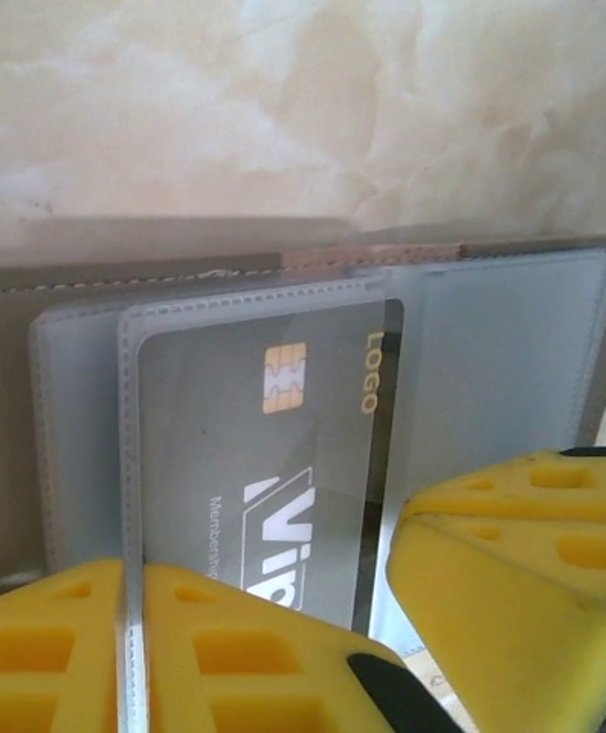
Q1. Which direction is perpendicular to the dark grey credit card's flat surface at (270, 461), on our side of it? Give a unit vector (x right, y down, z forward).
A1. (0.64, 0.20, -0.74)

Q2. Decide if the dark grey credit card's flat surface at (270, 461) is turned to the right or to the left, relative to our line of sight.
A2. To the right.

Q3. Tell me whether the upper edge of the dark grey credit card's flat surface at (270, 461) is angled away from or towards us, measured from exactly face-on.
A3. Towards us.

